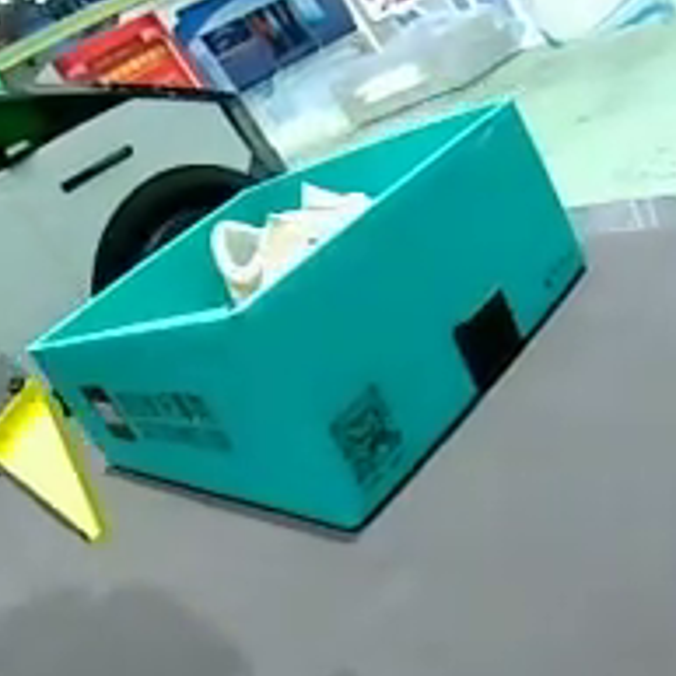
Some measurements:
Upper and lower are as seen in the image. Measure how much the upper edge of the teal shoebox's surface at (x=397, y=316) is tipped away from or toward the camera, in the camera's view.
4 deg away

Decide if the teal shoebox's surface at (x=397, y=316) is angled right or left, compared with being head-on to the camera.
right

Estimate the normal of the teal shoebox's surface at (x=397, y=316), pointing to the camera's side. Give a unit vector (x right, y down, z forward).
[0.64, -0.03, -0.77]

